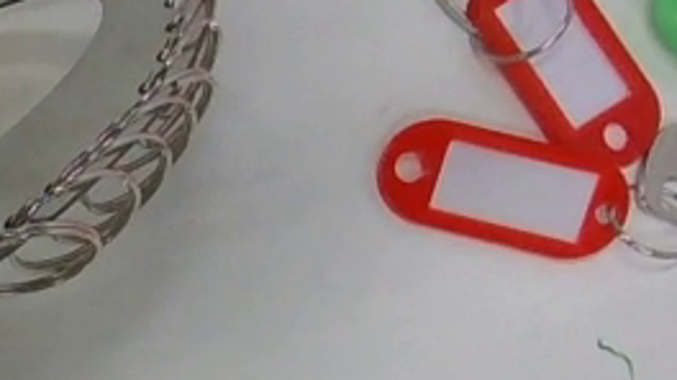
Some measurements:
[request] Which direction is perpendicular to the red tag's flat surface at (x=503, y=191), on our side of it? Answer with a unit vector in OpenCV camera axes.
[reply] (0.31, -0.12, -0.94)
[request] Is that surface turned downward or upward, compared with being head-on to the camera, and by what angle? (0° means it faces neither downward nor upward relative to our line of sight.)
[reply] 7 degrees up.
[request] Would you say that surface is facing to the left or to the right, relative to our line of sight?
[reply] Right.
